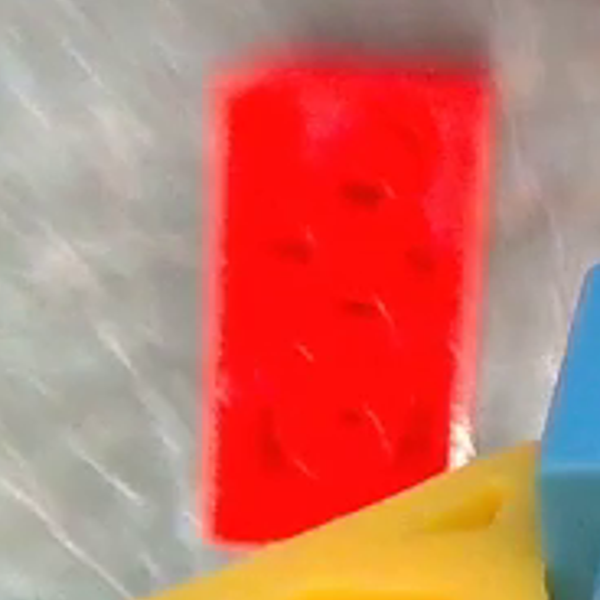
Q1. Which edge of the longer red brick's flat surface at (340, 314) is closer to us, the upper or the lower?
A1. the upper edge

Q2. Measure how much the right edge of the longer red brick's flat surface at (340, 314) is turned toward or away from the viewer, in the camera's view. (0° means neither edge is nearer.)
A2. toward the viewer by 7°

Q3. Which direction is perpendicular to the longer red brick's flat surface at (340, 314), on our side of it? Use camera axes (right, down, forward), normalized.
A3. x=-0.14, y=0.38, z=-0.92

